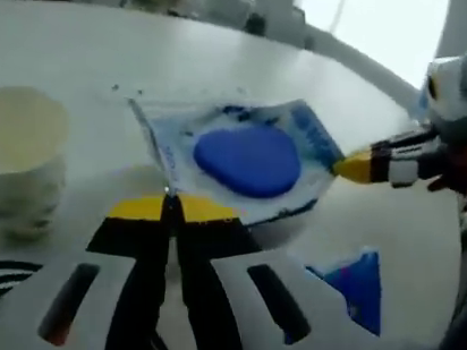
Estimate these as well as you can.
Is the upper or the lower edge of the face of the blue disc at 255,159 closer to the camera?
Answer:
The lower edge
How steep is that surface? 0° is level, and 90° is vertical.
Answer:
5 degrees
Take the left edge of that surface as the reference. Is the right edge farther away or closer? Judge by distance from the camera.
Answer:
Farther away
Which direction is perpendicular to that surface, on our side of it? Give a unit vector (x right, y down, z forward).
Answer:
x=0.43, y=-0.60, z=-0.68
